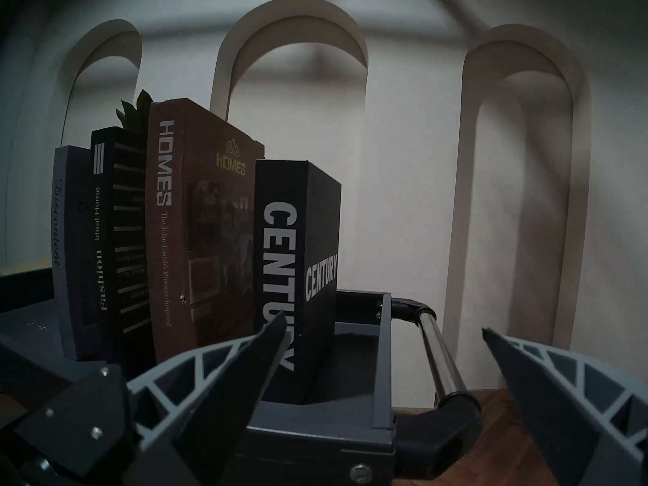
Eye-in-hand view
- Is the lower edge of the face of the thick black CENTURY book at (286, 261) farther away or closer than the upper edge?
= Farther away
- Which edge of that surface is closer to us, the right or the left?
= The right edge
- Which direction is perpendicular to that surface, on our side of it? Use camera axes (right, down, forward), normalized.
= [-0.24, 0.07, -0.97]
